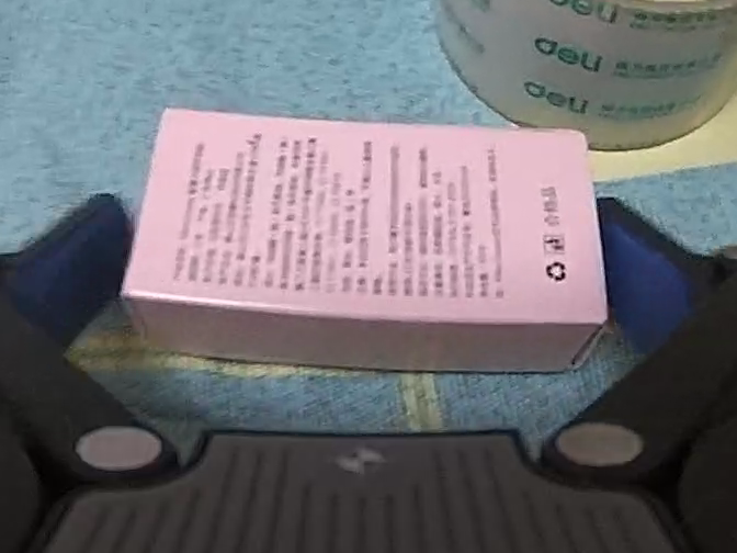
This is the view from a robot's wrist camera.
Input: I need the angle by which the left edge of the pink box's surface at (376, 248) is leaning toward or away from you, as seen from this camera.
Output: 4 deg toward
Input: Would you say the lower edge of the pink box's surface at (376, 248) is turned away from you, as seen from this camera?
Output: no
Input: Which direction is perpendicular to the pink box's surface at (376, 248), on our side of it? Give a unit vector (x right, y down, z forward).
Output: (0.06, -0.35, -0.93)
